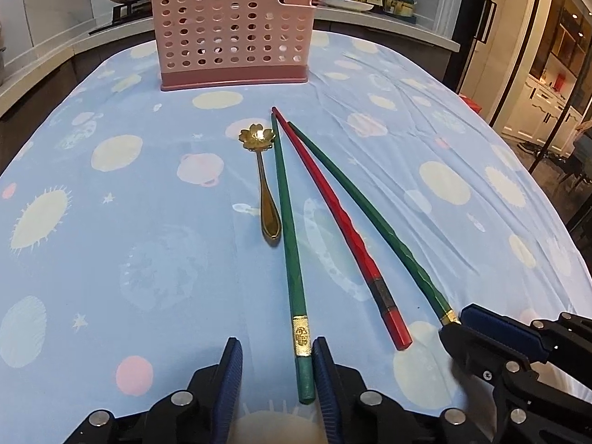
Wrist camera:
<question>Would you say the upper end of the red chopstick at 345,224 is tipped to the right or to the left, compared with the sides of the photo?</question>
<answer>to the left</answer>
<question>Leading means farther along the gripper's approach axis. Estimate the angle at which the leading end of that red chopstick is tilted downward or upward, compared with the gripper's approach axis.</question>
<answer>43 degrees upward</answer>
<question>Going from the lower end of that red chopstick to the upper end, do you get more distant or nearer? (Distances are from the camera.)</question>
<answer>more distant</answer>
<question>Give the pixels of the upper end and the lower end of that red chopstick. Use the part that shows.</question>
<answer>272,107 and 405,348</answer>
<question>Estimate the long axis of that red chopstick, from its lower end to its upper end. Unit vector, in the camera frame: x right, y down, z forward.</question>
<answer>(-0.31, -0.73, 0.61)</answer>
